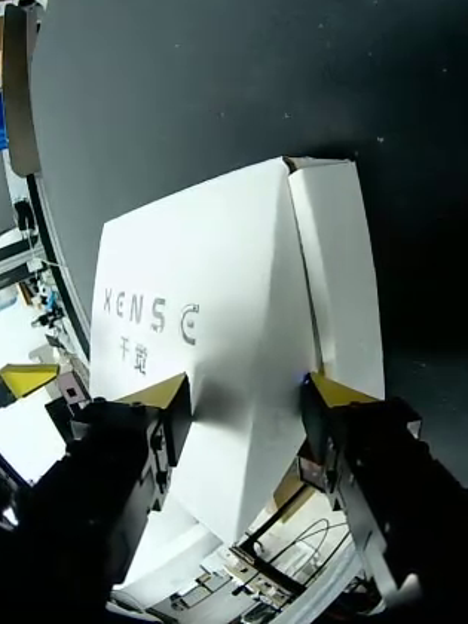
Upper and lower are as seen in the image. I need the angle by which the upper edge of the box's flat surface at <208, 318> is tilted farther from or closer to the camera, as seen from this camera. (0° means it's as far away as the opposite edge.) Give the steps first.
Normal (right, down, forward): (-0.73, 0.02, -0.69)
Result: closer by 3 degrees

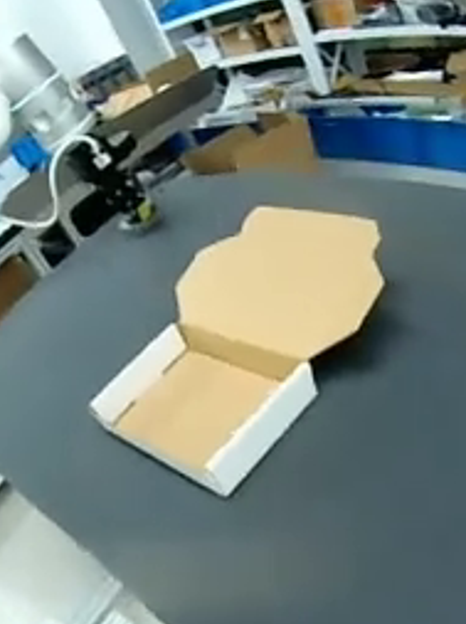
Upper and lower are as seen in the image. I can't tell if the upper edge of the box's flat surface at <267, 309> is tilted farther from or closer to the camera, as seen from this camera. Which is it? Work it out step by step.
Normal (right, down, forward): (-0.52, -0.53, -0.66)
Result: farther

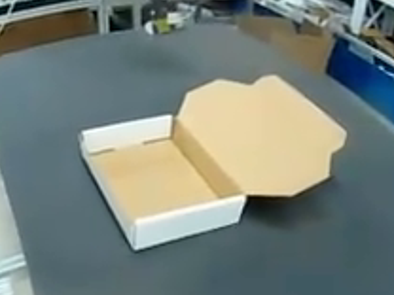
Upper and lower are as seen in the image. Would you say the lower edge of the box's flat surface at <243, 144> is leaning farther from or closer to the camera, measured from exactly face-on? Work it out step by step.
Normal (right, down, forward): (-0.17, -0.72, -0.67)
Result: closer

